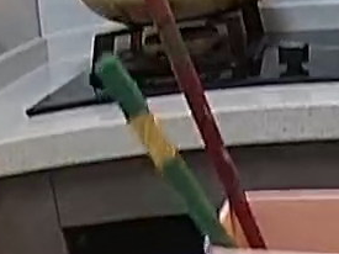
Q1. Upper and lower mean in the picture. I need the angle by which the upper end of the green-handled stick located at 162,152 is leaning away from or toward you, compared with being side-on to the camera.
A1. toward me by 22°

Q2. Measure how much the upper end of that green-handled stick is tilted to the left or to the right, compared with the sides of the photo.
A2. to the left by 33°

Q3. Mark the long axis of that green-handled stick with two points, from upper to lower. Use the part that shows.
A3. 98,54 and 227,250

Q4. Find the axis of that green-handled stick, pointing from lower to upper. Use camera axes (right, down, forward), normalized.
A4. (-0.51, -0.79, -0.35)

